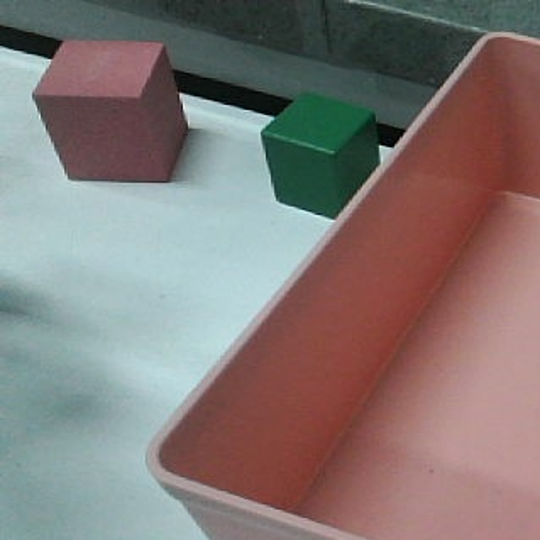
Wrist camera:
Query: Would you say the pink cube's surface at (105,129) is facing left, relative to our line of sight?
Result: yes
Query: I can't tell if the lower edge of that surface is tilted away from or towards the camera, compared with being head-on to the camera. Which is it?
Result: away
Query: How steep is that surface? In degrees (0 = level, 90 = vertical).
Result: 89 degrees
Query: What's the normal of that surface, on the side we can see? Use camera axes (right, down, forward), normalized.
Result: x=-0.15, y=0.69, z=-0.71
